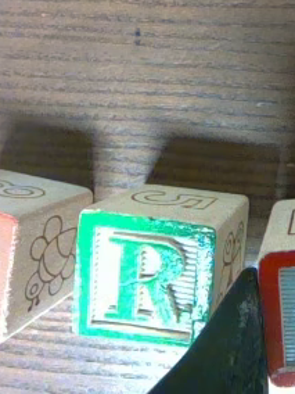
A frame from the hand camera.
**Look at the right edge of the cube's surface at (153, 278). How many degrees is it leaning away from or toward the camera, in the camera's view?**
24 degrees toward

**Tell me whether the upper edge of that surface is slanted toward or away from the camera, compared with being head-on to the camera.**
Toward

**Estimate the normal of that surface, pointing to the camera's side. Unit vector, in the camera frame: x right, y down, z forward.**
x=-0.41, y=0.19, z=-0.89

